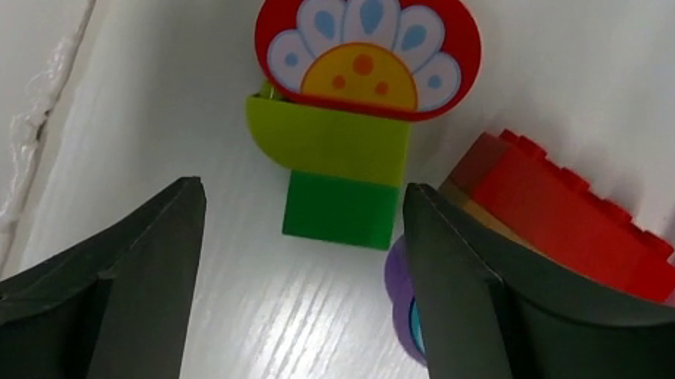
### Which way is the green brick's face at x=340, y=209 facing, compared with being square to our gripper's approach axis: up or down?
up

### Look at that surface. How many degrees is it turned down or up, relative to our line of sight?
15° down

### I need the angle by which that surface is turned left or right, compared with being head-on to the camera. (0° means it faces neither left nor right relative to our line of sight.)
0°

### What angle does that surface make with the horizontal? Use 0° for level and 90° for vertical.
2°

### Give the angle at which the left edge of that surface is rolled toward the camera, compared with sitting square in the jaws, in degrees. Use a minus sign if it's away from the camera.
-4

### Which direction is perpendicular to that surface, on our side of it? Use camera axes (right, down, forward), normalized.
(-0.01, 0.23, -0.97)

